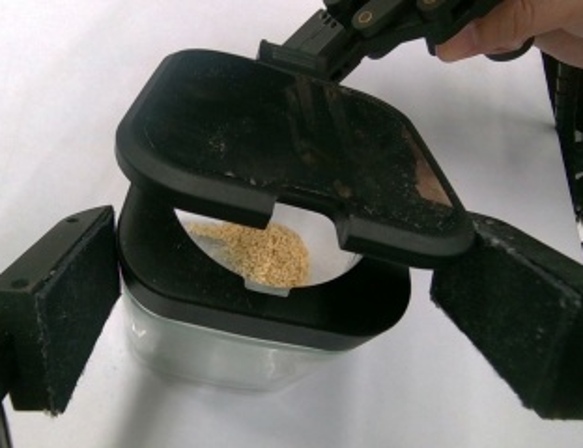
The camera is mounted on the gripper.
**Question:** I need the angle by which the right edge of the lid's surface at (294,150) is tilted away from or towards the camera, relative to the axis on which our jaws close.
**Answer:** 12° away

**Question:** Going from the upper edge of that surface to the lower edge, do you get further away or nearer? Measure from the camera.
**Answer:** nearer

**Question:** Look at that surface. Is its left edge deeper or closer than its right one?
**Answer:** closer

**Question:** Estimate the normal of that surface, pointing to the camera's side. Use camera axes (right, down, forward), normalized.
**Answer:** [0.31, -0.64, -0.70]

